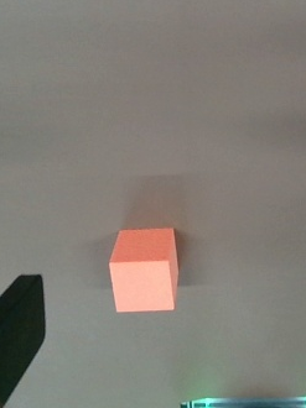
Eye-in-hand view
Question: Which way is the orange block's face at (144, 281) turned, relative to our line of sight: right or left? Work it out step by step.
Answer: Normal (right, down, forward): x=-0.11, y=0.49, z=-0.86
Result: Left

